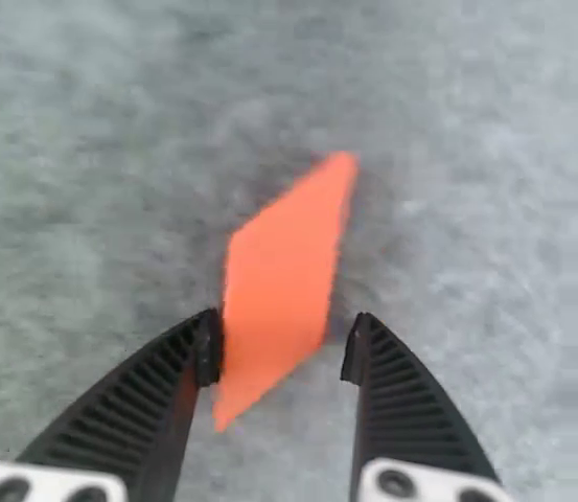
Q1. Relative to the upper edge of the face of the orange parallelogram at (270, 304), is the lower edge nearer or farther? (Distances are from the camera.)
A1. Farther

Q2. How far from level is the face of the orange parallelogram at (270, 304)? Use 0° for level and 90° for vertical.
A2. 11 degrees

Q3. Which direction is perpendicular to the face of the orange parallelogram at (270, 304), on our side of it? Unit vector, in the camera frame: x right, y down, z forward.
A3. [0.01, 0.20, -0.98]

